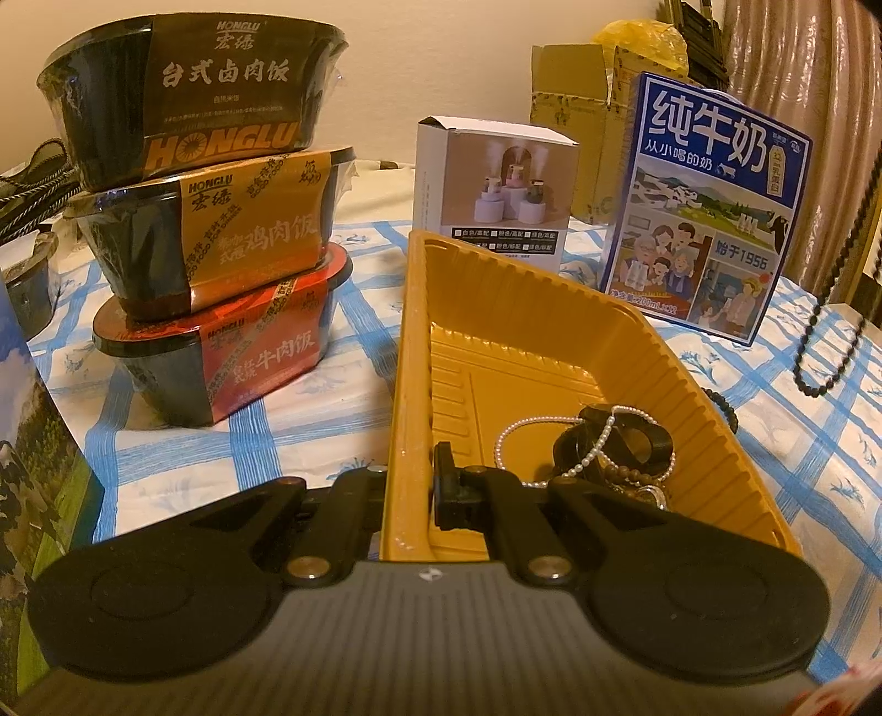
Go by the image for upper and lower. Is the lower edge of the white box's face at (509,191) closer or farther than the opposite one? Farther.
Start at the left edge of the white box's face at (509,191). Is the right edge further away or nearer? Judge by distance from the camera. Further away.
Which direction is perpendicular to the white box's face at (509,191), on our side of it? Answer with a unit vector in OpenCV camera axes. x=0.21, y=0.56, z=-0.80
